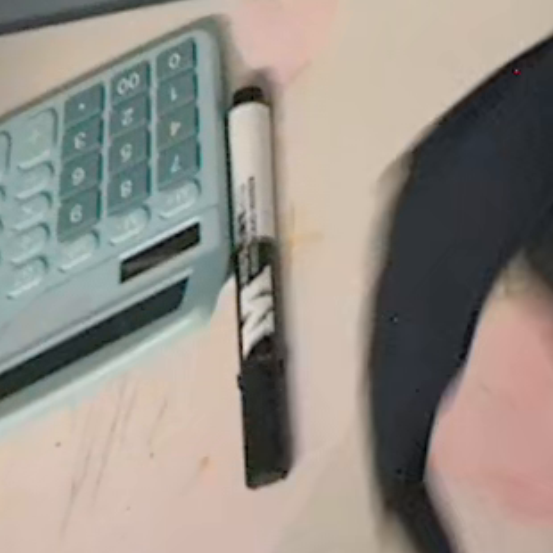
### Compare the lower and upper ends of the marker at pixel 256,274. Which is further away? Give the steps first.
Ends: upper 247,82; lower 267,485
Axis, lower to upper (right, down, forward): x=-0.13, y=-0.95, z=0.27
Result: The upper end

